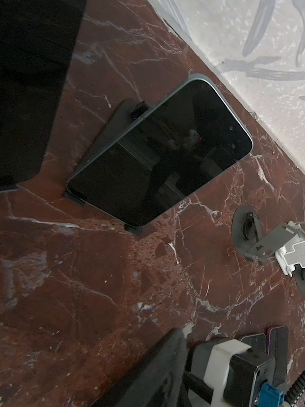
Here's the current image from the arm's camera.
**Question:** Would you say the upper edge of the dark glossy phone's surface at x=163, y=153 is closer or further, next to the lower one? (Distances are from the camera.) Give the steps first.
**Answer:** Normal (right, down, forward): (-0.11, 0.70, -0.71)
Result: closer

